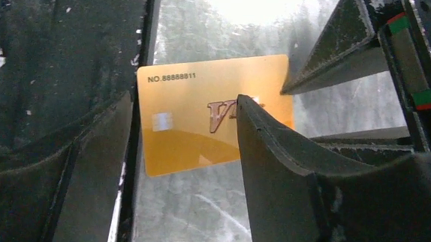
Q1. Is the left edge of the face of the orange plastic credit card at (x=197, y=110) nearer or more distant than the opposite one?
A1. nearer

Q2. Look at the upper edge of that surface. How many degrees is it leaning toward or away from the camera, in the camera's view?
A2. toward by 7 deg

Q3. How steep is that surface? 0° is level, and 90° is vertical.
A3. 2 deg

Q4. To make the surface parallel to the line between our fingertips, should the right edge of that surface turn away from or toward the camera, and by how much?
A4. turn it toward the camera by 19 deg

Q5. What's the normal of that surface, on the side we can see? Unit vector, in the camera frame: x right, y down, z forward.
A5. [0.37, 0.15, -0.91]

